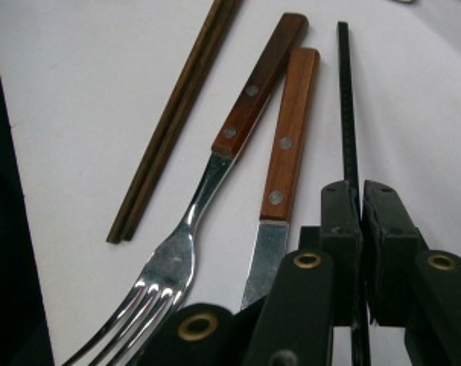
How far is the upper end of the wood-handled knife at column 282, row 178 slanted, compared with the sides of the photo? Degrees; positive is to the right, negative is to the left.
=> 11
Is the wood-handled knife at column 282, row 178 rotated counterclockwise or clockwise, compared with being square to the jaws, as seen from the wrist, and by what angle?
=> CW by 10°
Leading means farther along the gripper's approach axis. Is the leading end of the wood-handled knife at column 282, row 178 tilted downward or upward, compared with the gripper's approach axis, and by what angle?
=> up by 51°
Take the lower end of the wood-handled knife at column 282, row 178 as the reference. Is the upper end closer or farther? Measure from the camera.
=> farther
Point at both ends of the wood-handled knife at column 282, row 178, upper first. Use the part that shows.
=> column 307, row 48 and column 256, row 309
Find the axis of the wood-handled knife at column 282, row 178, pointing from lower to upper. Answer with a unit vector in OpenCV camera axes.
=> [0.23, -0.92, 0.31]
